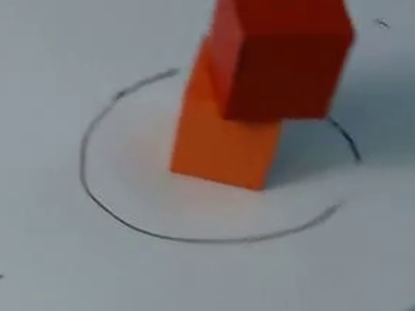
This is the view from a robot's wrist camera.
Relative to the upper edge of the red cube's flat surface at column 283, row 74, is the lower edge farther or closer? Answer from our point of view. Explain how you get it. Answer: Normal (right, down, forward): x=0.14, y=0.70, z=-0.70
Result: farther
